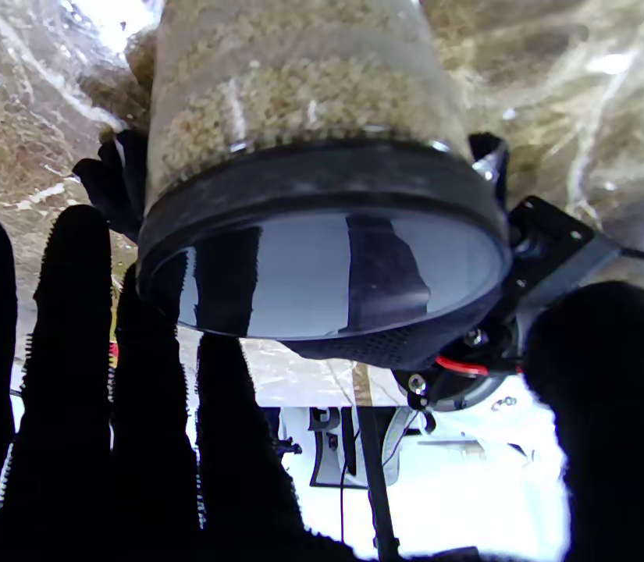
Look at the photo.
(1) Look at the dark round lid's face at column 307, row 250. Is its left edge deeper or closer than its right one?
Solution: Closer
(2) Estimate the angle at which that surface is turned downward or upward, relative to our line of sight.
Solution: Downward by 58°
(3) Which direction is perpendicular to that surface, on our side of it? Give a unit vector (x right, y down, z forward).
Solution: x=0.14, y=0.87, z=-0.47
